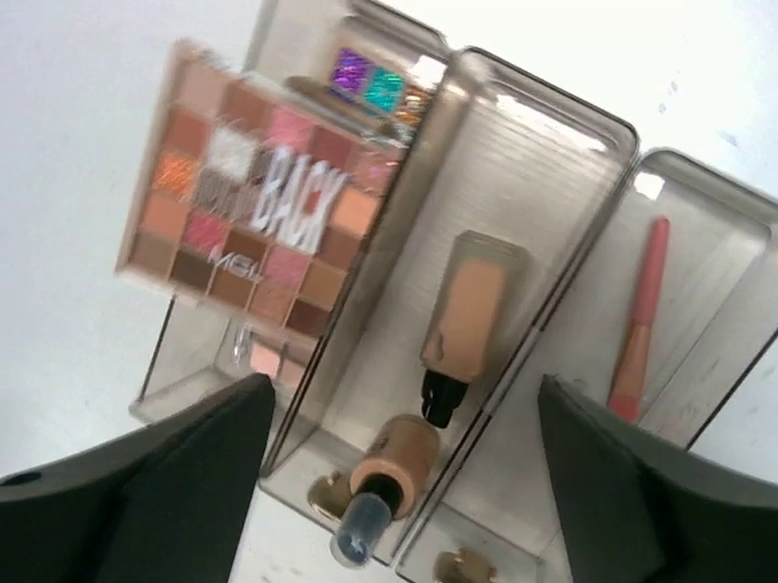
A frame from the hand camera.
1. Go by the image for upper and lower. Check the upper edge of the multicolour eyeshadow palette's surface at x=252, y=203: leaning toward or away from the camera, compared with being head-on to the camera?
toward
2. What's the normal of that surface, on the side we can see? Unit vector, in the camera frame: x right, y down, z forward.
(-0.06, 0.33, -0.94)
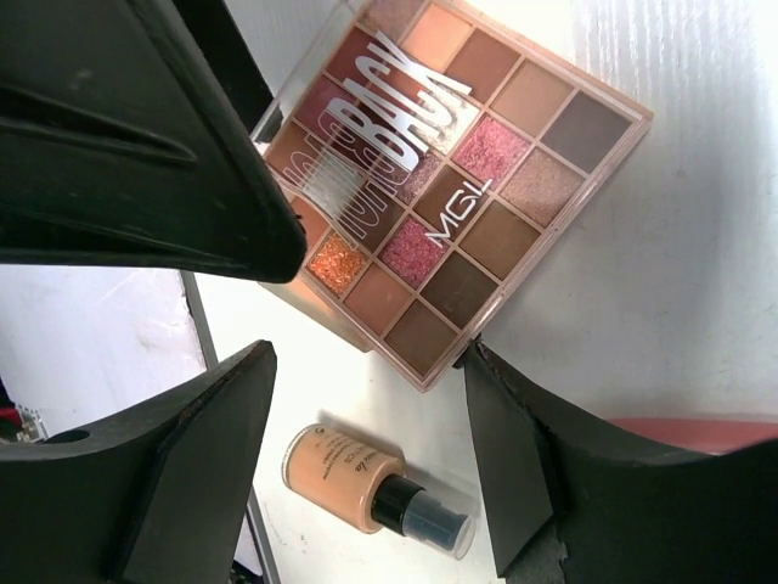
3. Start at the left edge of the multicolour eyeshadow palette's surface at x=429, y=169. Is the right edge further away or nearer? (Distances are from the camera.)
nearer
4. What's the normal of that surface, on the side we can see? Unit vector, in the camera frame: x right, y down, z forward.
(-0.36, -0.02, -0.93)
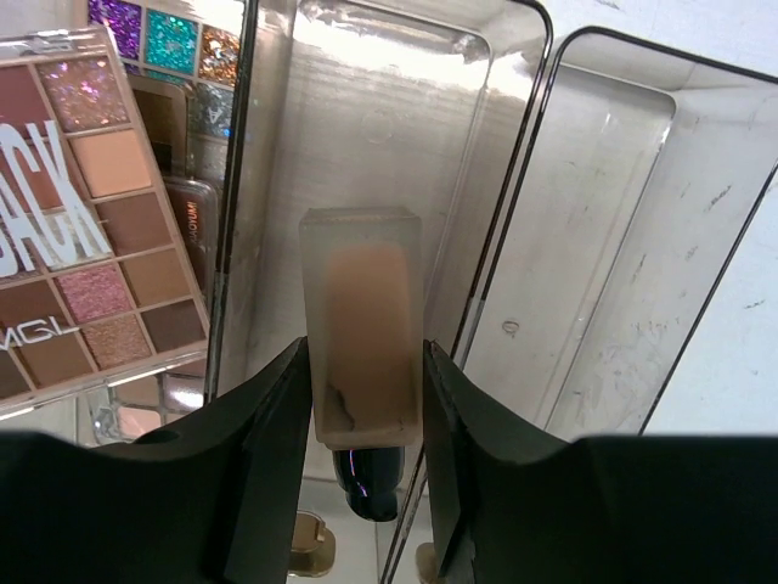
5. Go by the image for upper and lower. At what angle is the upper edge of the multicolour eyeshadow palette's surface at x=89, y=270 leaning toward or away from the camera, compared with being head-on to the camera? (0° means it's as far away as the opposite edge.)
23 deg toward
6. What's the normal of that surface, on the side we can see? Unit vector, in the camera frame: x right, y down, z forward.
(0.34, 0.42, -0.84)
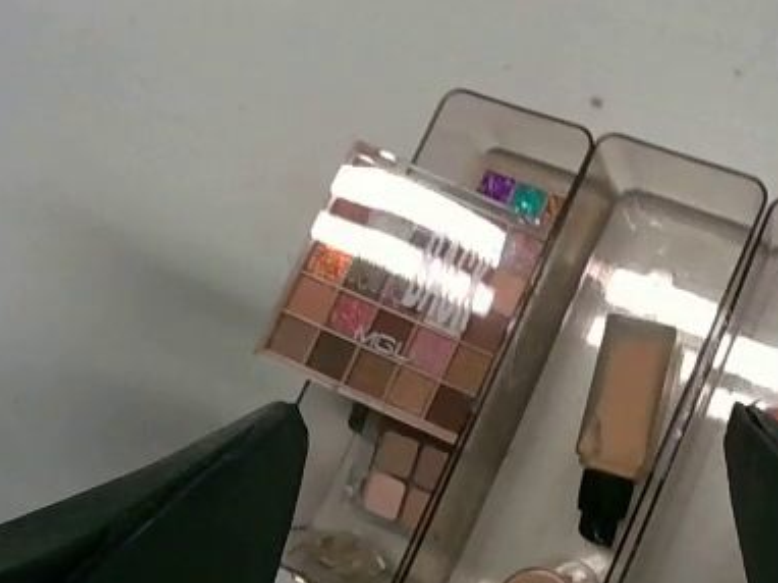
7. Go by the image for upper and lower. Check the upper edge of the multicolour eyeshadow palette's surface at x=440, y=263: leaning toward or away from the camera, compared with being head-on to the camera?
away
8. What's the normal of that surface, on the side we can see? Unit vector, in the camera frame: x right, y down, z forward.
(-0.17, -0.13, -0.98)
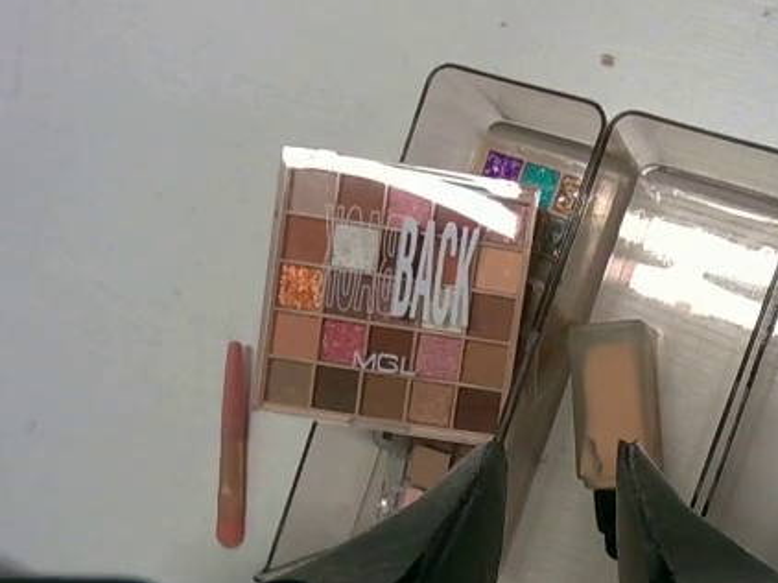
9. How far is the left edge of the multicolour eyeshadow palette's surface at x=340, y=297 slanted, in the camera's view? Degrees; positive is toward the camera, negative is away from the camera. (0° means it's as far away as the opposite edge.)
-16
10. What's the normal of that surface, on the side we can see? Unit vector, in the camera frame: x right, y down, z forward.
(-0.22, -0.03, -0.98)
